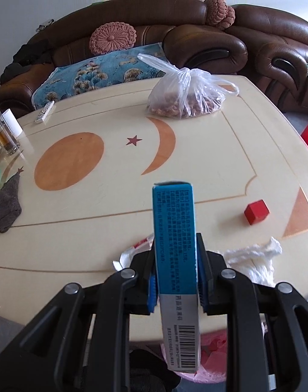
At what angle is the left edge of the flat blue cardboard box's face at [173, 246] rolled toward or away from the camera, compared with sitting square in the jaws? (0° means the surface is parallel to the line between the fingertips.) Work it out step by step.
Normal (right, down, forward): (-0.17, -0.06, -0.98)
Line between the fingertips: (0.99, 0.01, -0.12)
Result: away by 3°

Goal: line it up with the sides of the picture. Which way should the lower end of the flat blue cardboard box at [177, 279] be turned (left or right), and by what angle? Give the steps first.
Ends: lower [184, 373]; upper [171, 181]
Result: turn it left by 4°

